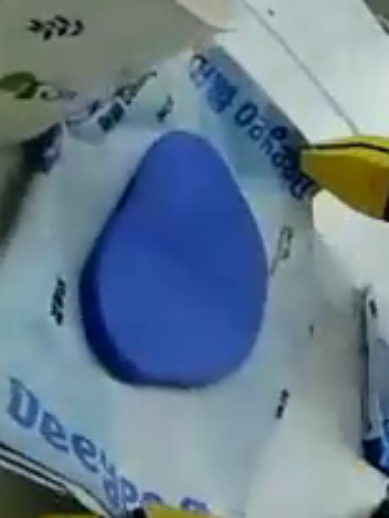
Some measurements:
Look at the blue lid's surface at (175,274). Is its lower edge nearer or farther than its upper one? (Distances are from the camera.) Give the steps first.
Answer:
Normal (right, down, forward): x=0.71, y=-0.34, z=-0.62
Result: nearer
